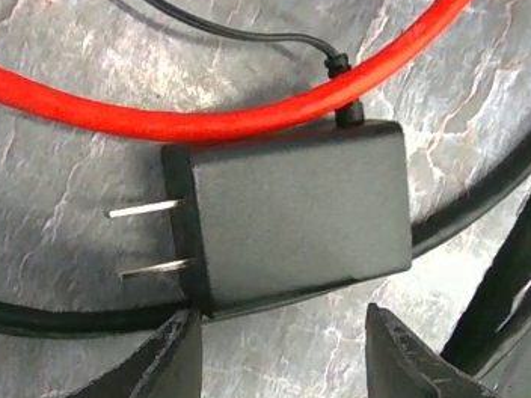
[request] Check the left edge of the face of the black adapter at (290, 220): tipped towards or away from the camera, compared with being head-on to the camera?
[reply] towards the camera
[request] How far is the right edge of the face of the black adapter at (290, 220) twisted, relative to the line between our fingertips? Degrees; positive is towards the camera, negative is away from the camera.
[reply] -23
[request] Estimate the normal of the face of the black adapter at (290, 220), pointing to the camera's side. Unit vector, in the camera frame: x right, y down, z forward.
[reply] x=0.36, y=0.05, z=-0.93
